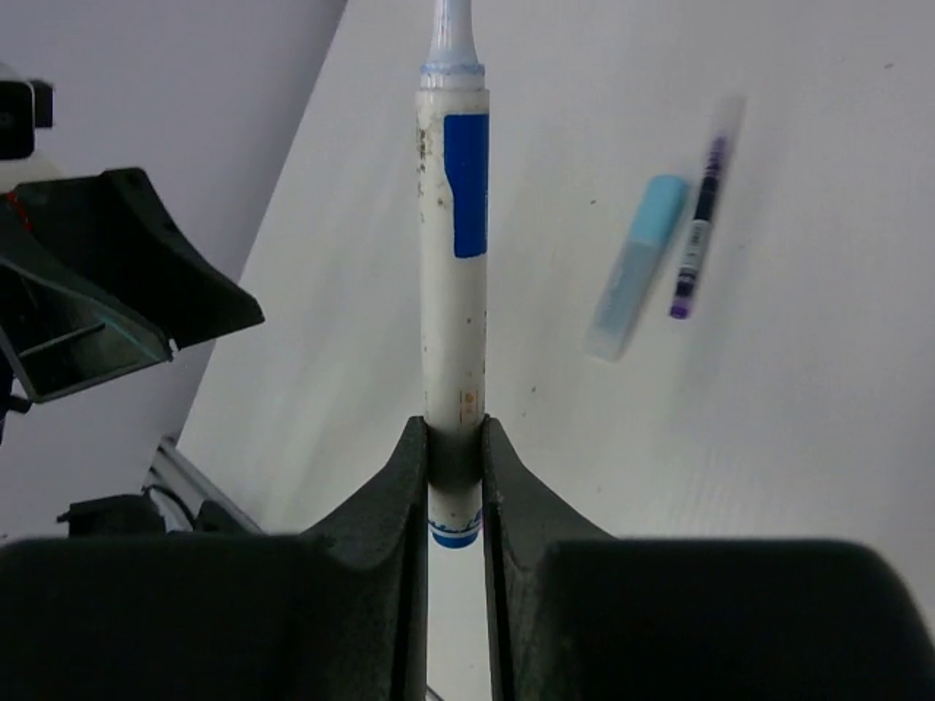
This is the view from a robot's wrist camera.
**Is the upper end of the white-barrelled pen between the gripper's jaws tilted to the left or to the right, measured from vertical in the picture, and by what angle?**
To the left by 1 degree

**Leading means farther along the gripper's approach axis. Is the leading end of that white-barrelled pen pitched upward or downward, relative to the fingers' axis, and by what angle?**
Upward by 64 degrees

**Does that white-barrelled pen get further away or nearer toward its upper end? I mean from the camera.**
Nearer

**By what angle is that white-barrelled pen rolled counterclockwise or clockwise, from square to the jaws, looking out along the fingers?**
0 degrees

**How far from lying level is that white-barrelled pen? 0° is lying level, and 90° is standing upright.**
33 degrees

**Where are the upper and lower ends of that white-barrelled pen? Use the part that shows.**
(450,0) and (456,547)

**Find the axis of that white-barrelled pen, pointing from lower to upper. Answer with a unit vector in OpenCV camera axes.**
(0.00, -0.92, -0.40)

